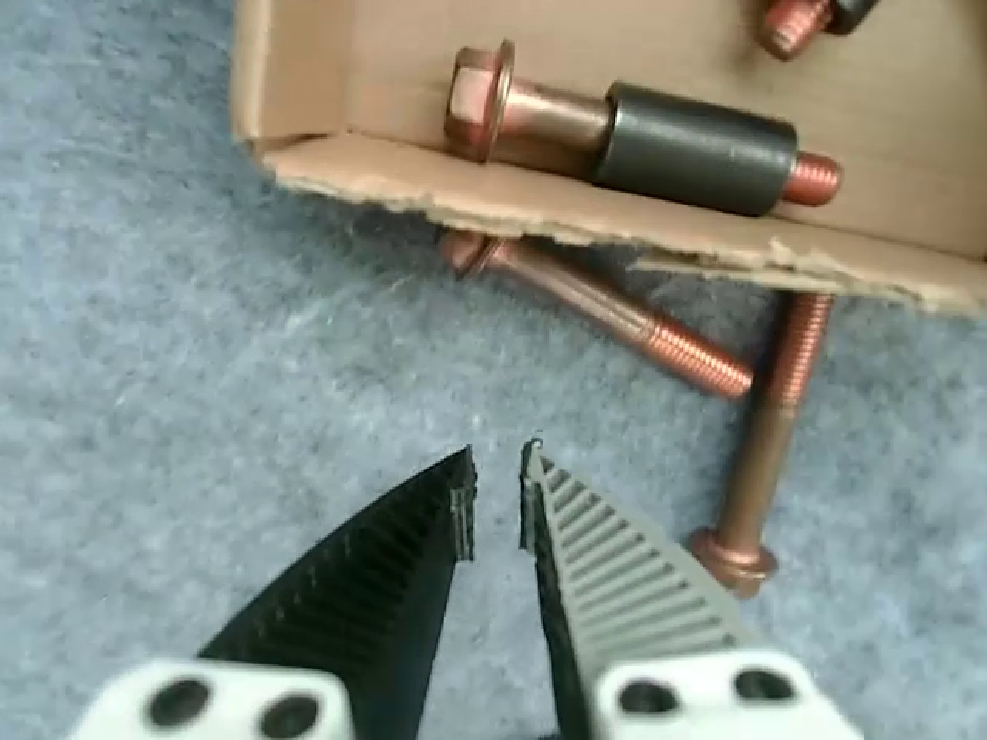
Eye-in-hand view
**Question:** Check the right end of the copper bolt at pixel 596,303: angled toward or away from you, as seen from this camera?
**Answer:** away

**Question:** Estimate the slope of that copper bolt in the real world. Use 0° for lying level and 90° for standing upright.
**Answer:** 6 degrees

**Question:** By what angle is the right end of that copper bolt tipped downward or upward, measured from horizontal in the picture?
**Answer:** down by 28 degrees

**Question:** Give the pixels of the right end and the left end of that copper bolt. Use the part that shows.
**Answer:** 750,386 and 448,223

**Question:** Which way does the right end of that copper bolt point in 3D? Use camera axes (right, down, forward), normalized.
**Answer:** (0.86, 0.41, 0.31)

